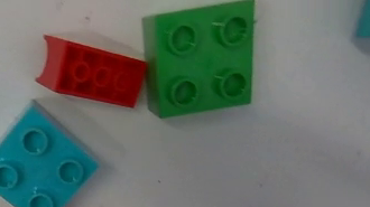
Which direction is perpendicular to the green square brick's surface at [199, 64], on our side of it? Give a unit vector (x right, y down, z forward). [0.27, 0.08, -0.96]
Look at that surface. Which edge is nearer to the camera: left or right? left
